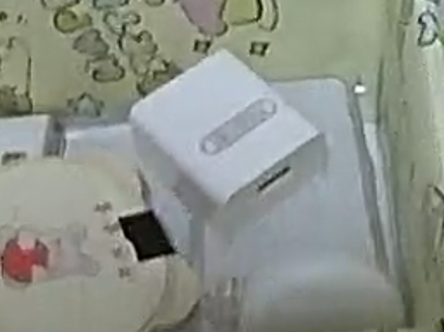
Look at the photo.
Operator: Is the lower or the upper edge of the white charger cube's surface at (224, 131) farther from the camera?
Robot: the upper edge
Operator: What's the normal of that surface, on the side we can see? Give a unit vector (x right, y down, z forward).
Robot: [-0.08, -0.59, -0.80]
